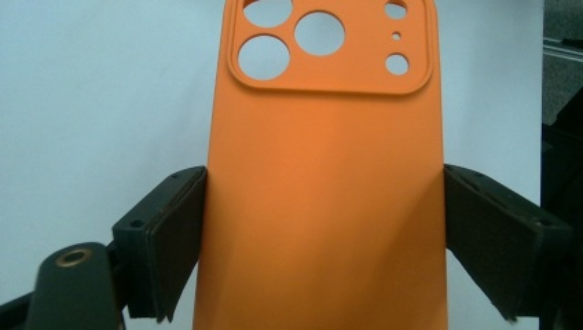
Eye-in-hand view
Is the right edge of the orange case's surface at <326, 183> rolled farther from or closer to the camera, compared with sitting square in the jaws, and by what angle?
0°
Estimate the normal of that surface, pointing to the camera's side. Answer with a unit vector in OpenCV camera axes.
[-0.01, -0.16, -0.99]
